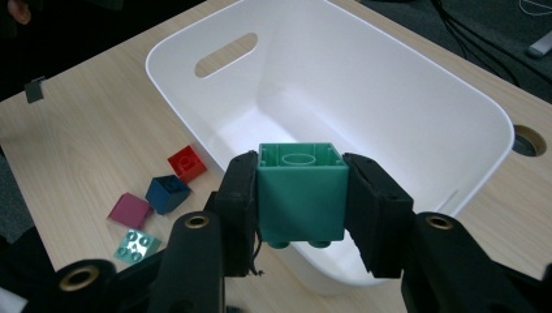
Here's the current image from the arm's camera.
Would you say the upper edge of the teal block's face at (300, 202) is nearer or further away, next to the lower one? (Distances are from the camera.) Nearer
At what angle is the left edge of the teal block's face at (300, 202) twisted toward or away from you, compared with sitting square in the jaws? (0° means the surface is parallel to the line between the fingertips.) 0°
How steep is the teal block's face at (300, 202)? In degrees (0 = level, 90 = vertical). 46°
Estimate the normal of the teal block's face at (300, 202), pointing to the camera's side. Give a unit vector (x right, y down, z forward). [0.00, 0.26, -0.97]
